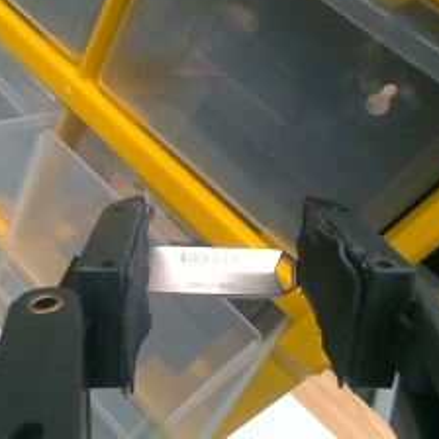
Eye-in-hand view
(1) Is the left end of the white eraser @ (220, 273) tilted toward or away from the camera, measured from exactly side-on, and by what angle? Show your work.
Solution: Ends: left (148, 272); right (295, 275)
Axis, right to left (right, down, forward): [-1.00, -0.01, 0.00]
Result: 1 degree toward
